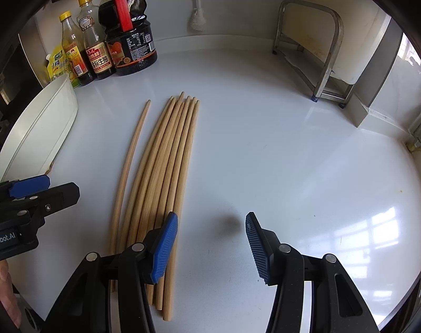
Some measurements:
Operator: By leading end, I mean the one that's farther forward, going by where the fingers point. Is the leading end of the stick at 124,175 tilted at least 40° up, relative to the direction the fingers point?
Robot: yes
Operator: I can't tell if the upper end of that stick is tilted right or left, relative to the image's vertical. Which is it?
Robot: right
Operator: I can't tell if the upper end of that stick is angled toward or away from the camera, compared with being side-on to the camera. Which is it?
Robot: away
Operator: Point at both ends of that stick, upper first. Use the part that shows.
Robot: 150,99 and 112,254
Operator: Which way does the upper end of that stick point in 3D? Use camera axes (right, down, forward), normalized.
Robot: [0.01, -0.87, 0.50]
